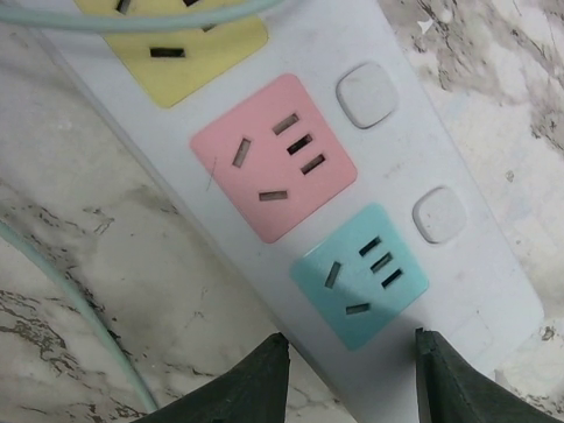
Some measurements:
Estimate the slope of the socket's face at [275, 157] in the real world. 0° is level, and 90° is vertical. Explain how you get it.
Normal (right, down, forward): [0.16, 0.05, -0.98]
Up: [0.17, 0.04, -0.98]
Result: 1°.

